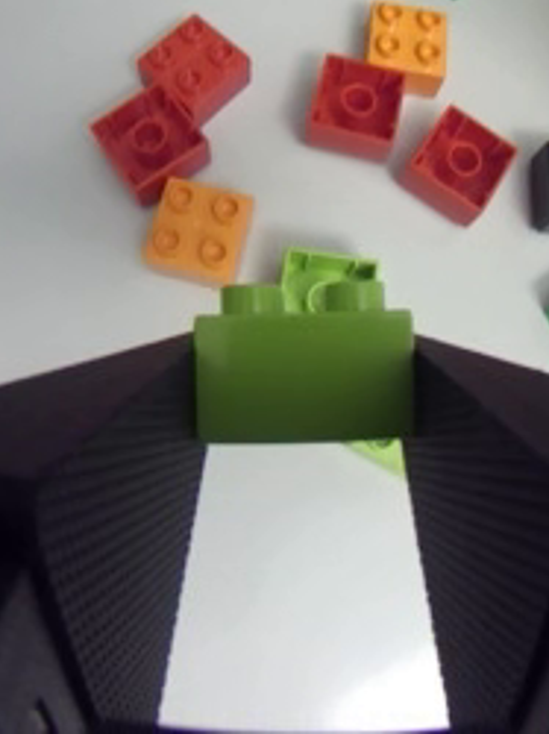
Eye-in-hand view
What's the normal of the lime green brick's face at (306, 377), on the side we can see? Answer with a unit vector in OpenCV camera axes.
x=-0.08, y=0.21, z=-0.97
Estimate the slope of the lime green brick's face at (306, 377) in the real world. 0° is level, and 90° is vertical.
19°
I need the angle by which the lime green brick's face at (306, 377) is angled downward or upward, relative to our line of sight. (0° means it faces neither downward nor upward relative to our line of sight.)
down by 13°
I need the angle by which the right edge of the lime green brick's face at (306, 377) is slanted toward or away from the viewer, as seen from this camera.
toward by 2°
